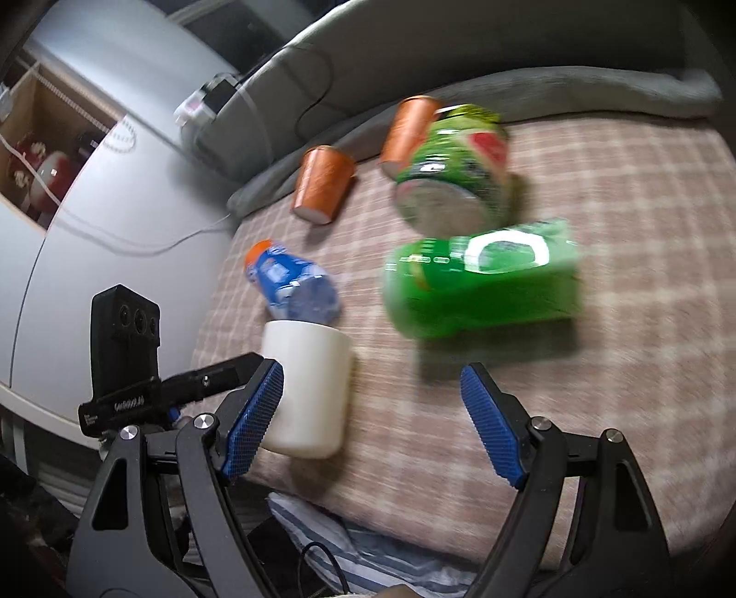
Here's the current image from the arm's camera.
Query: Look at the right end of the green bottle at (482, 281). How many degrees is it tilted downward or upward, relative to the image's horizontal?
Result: up by 10°
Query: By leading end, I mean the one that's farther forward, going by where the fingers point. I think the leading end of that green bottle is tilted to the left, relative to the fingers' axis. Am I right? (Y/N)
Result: Y
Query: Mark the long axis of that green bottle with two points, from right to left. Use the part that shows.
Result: (579, 263) and (383, 299)
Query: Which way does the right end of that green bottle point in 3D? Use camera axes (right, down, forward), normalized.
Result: (0.86, -0.15, -0.49)
